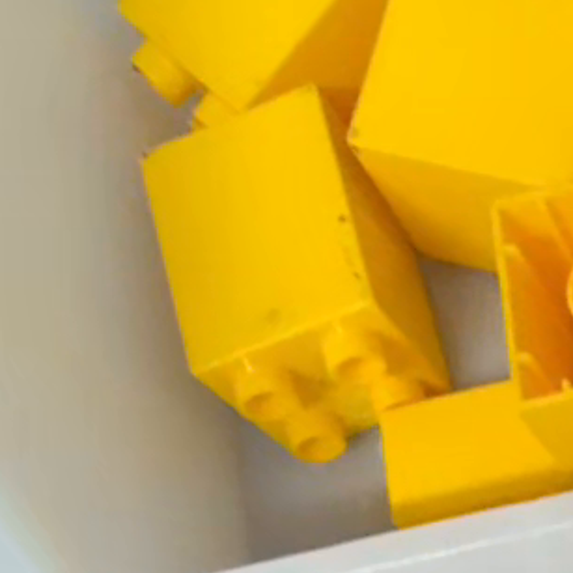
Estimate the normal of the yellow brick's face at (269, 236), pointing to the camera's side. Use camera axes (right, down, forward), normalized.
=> x=-0.47, y=-0.45, z=-0.76
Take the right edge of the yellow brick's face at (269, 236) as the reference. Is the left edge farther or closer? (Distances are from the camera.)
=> farther
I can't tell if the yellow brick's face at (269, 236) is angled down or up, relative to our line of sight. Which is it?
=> up
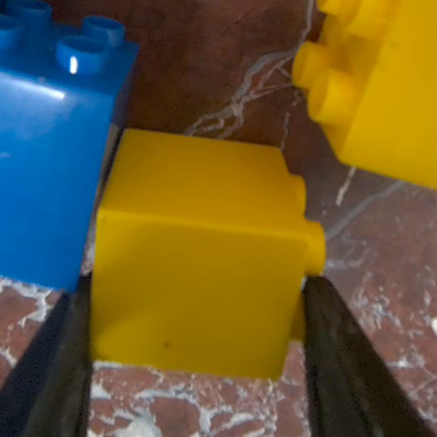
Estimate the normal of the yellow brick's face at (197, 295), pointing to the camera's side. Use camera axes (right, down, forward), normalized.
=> x=0.04, y=0.54, z=-0.84
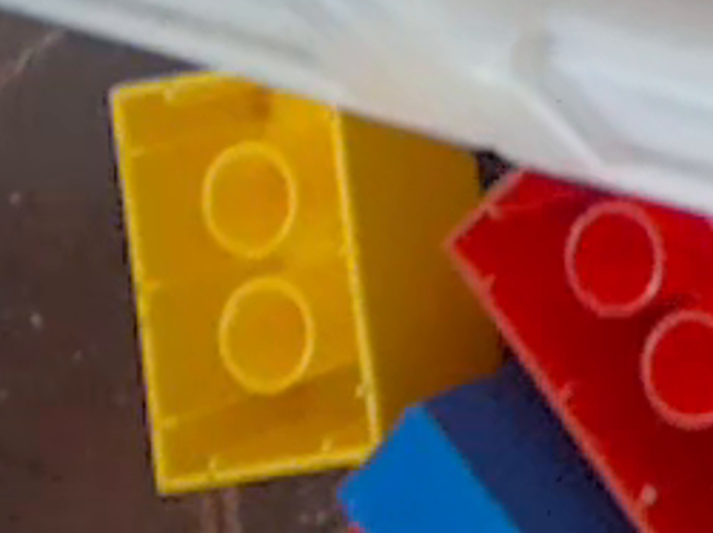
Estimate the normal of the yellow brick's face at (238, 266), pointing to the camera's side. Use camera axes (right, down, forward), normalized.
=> x=-0.64, y=0.19, z=-0.74
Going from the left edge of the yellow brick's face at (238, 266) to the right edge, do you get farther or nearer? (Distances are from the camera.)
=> nearer
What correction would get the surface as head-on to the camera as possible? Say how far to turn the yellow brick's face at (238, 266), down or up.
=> turn it up by 14 degrees
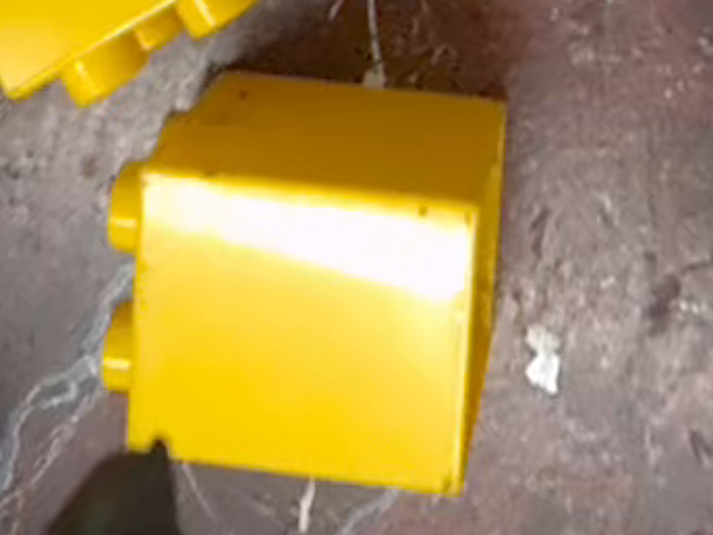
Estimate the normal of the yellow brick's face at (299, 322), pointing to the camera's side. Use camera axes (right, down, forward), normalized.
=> x=-0.19, y=0.42, z=-0.89
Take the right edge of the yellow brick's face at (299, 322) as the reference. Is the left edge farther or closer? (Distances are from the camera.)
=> farther
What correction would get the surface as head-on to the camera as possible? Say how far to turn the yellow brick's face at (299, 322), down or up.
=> turn it up by 27 degrees
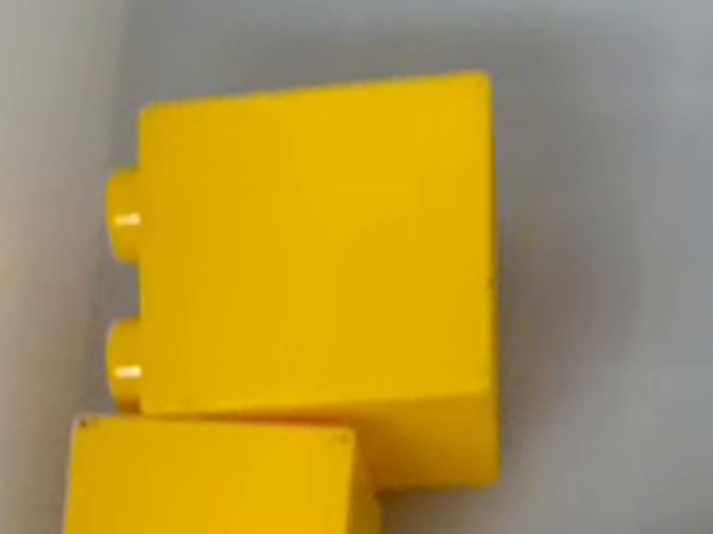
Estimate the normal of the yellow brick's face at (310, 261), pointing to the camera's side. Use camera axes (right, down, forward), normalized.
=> x=-0.14, y=-0.37, z=-0.92
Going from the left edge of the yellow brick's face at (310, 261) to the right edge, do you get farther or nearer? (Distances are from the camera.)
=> nearer
